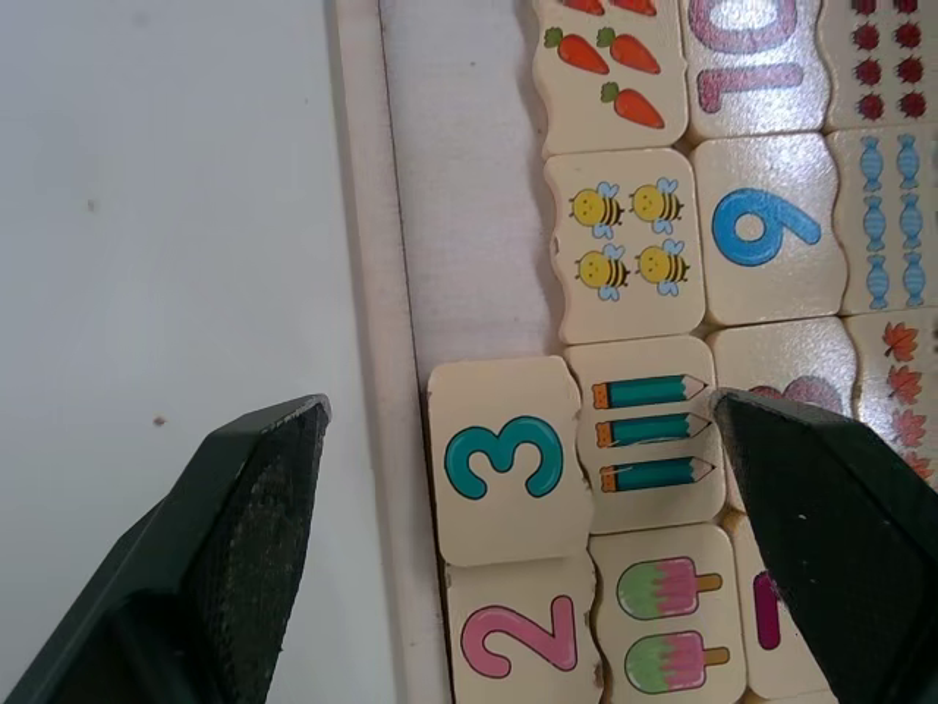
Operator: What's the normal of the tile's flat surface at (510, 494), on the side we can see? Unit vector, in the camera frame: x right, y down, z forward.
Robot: x=0.00, y=0.01, z=-1.00
